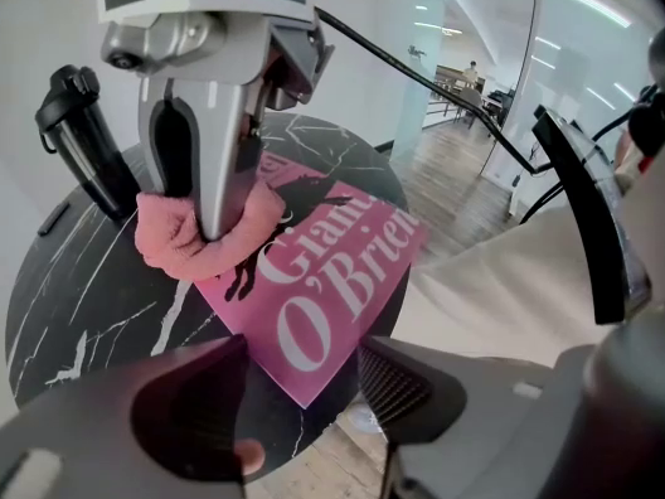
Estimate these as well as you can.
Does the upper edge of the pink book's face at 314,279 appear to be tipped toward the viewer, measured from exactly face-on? No.
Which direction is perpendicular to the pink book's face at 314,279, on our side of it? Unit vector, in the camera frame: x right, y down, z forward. [0.08, -0.60, -0.79]
